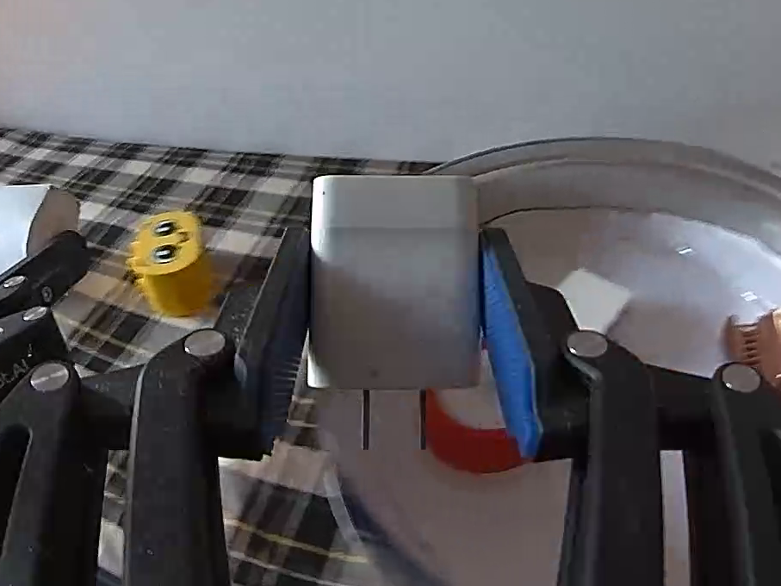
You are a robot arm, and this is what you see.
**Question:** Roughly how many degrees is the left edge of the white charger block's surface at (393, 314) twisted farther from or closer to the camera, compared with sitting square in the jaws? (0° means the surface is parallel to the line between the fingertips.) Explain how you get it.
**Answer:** Normal (right, down, forward): [0.01, 0.22, -0.98]
Line between the fingertips: [1.00, 0.00, 0.01]
Result: 0°.

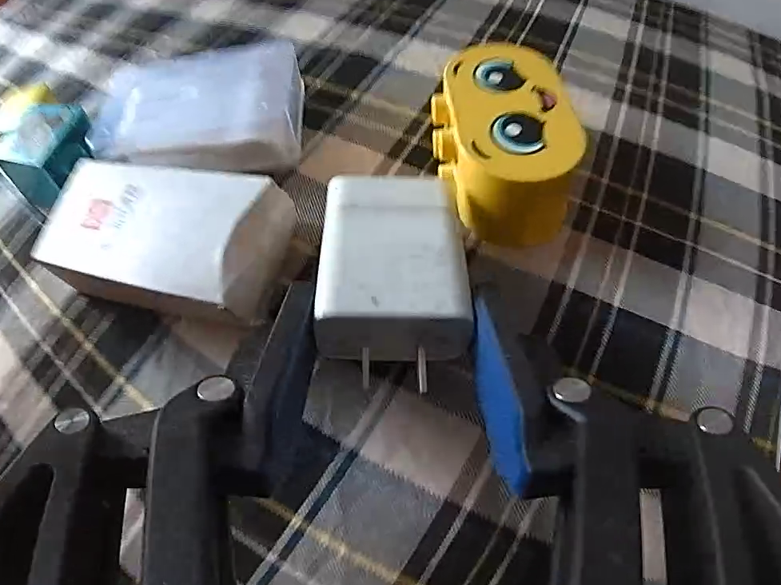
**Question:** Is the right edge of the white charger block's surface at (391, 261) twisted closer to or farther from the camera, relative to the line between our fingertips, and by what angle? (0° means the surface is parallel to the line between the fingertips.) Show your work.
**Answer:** Normal (right, down, forward): [0.04, -0.55, -0.84]
Line between the fingertips: [1.00, 0.00, 0.01]
Result: 2° farther from the camera.

